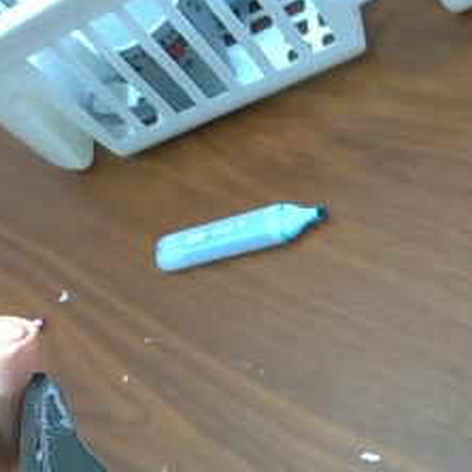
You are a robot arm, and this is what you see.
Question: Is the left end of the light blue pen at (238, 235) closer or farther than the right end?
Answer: farther

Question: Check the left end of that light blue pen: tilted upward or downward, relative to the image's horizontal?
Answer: down

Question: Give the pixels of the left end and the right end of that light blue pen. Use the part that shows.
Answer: (154, 257) and (327, 211)

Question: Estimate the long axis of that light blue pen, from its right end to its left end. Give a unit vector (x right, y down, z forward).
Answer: x=-0.90, y=0.24, z=0.35

